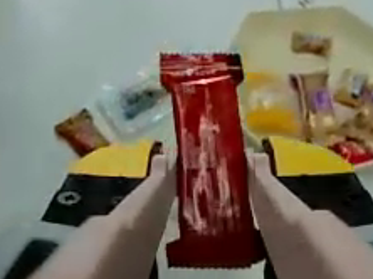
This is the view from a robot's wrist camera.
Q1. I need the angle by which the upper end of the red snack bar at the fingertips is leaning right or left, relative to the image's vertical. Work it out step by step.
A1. Ends: upper (198, 52); lower (225, 269)
Result: left by 7 degrees

